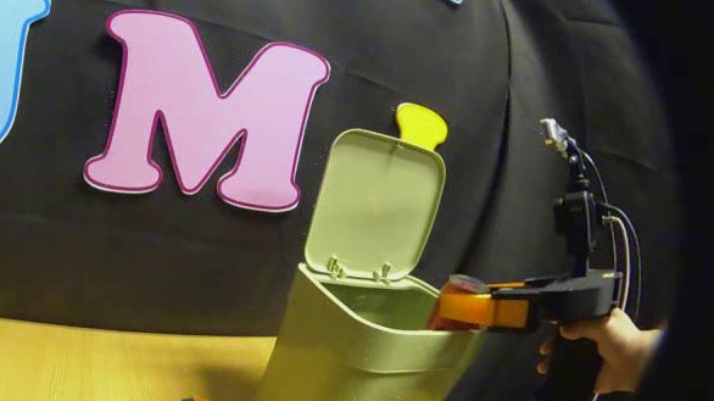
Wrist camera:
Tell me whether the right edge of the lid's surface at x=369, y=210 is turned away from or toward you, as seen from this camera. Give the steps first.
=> Normal (right, down, forward): x=0.53, y=0.18, z=-0.83
Result: away
